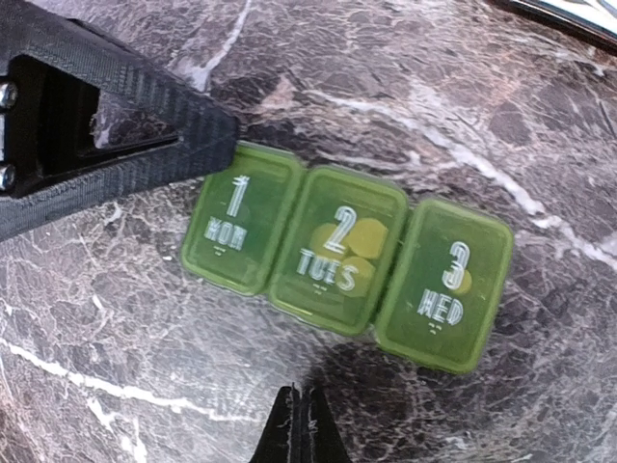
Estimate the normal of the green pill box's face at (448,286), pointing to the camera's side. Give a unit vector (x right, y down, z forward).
x=-0.26, y=-0.11, z=-0.96
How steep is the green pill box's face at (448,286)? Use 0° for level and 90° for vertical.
3 deg
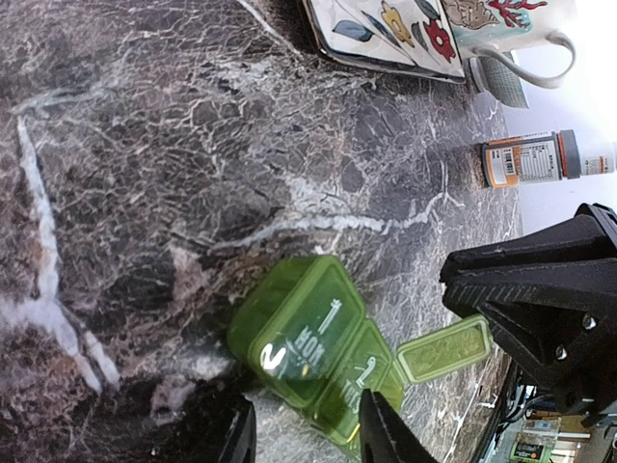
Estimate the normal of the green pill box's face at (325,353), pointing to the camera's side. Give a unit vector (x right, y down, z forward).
x=0.67, y=-0.07, z=-0.74
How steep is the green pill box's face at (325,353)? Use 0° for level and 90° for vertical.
4 deg
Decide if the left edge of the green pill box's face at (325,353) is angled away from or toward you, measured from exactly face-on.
Toward
